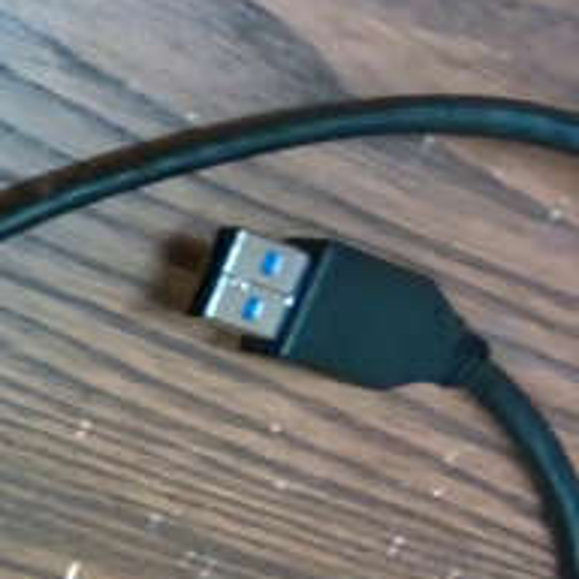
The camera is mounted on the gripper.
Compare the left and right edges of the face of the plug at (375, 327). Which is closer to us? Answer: The left edge.
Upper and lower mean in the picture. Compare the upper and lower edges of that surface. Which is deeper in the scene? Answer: The lower edge.
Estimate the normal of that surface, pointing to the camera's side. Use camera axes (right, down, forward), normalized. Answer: x=0.67, y=0.19, z=-0.72
